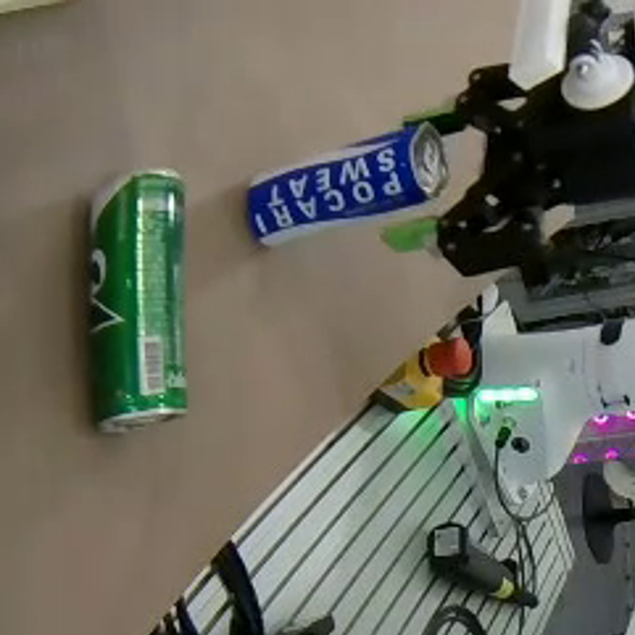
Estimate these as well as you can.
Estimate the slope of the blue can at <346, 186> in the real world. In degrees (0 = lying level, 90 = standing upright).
88 degrees
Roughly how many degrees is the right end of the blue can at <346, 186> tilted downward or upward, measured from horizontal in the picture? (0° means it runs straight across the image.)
upward by 17 degrees
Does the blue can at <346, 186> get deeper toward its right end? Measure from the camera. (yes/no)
no
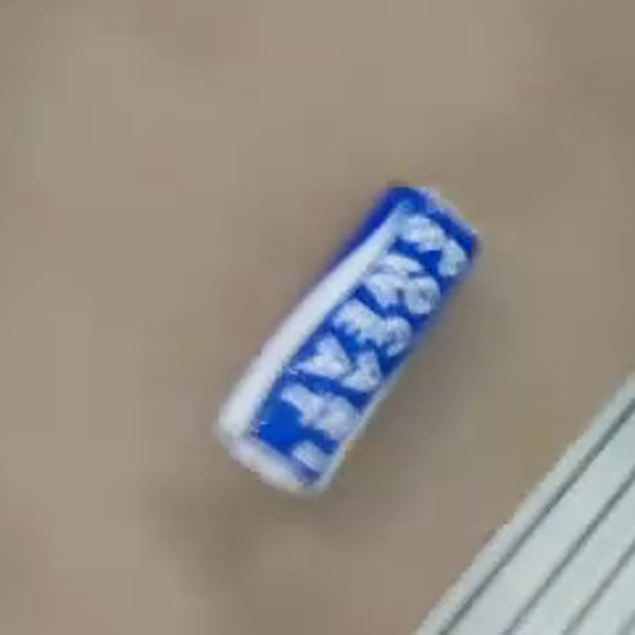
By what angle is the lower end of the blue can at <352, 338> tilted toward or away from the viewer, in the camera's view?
toward the viewer by 17 degrees
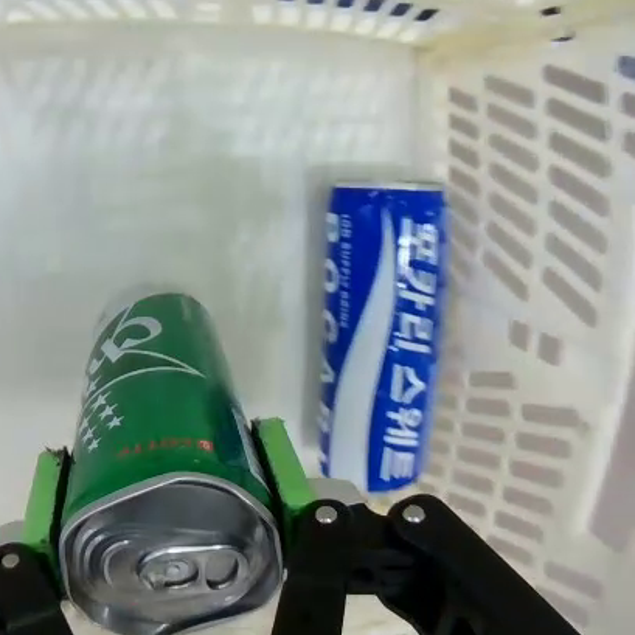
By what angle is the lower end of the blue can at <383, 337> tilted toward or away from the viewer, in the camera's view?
away from the viewer by 15 degrees
